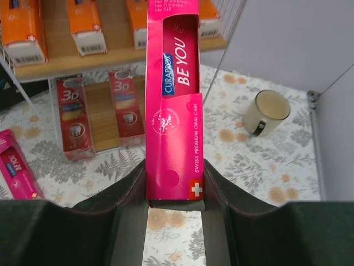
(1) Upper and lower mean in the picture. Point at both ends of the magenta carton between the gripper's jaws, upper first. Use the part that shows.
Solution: (171, 0) and (173, 203)
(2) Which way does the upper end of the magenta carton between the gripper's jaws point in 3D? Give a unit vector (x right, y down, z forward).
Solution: x=-0.02, y=-0.95, z=0.32
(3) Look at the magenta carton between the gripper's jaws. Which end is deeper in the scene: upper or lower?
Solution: upper
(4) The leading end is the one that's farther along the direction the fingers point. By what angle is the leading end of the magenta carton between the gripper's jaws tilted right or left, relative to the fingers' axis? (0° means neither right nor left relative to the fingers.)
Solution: 1° left
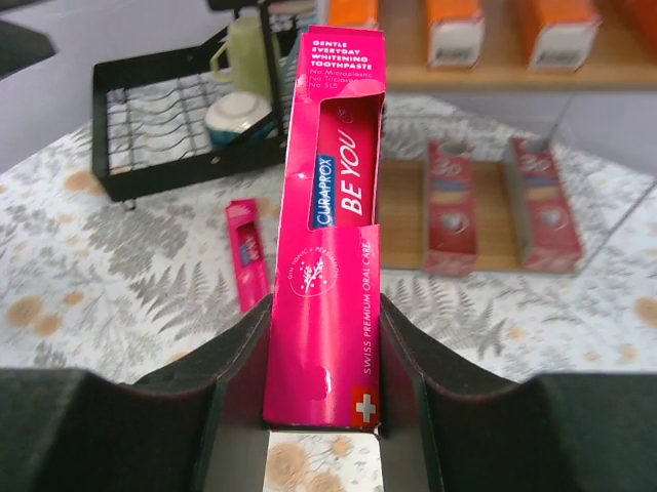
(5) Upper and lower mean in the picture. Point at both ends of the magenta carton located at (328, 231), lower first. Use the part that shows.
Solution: (320, 427) and (335, 27)
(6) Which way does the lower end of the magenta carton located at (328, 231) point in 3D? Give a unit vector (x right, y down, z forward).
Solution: x=-0.03, y=0.89, z=-0.46
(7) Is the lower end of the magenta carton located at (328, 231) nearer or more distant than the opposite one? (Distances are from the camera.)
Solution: nearer
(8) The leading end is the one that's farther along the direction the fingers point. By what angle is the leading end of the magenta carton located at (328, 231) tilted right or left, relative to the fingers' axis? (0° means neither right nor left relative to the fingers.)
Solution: 2° right
